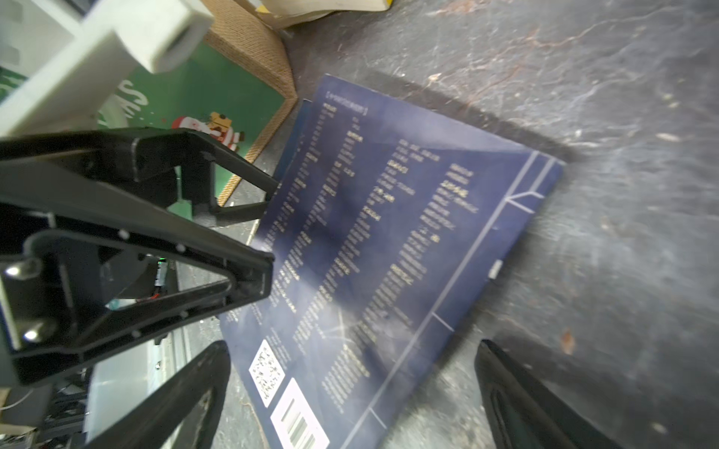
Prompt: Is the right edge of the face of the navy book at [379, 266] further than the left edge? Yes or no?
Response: no

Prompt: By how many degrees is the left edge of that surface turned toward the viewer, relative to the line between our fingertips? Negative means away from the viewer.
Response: -36

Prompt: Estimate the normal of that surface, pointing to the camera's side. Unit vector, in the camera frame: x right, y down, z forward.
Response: x=-0.58, y=-0.13, z=-0.81

